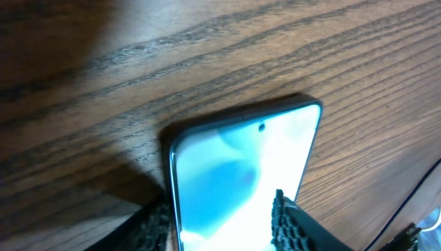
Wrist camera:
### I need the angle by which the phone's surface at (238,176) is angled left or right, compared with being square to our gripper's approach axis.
29° right

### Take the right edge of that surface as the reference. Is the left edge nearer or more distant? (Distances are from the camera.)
nearer

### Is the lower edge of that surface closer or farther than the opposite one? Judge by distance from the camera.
farther

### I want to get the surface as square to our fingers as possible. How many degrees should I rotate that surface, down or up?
turn it 6° up

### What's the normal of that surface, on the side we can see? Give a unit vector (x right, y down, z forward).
(0.46, 0.47, -0.75)

